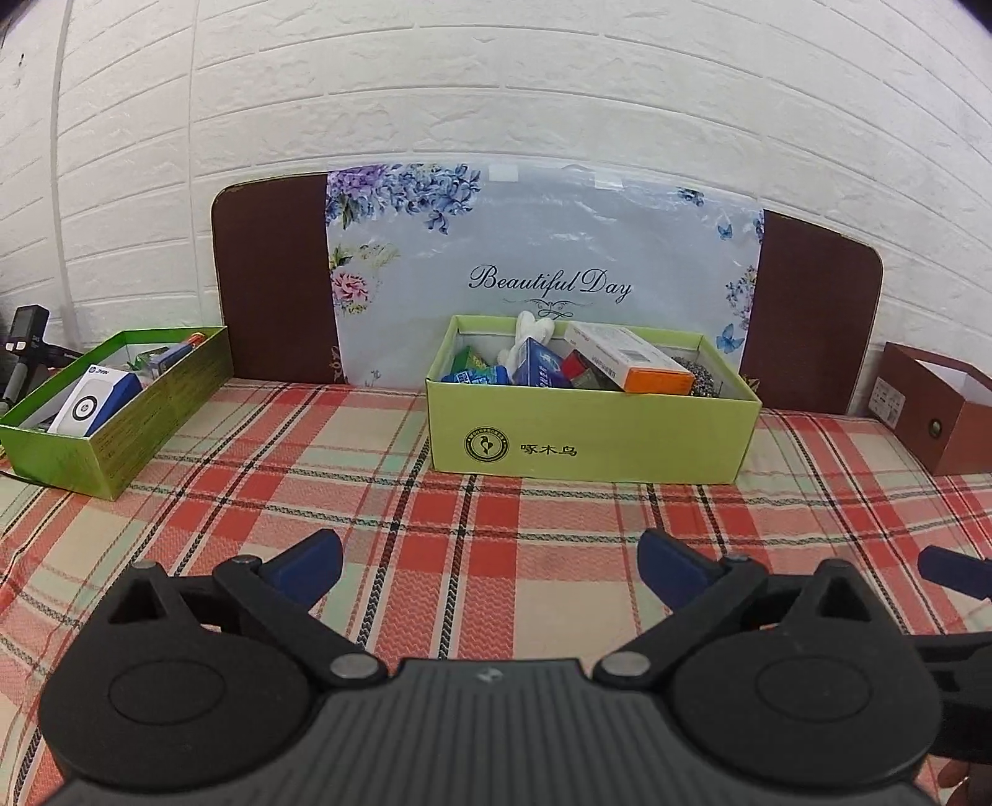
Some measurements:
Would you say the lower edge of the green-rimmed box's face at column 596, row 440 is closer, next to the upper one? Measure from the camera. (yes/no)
no

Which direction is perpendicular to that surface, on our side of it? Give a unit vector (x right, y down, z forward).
[-0.06, 0.50, -0.86]

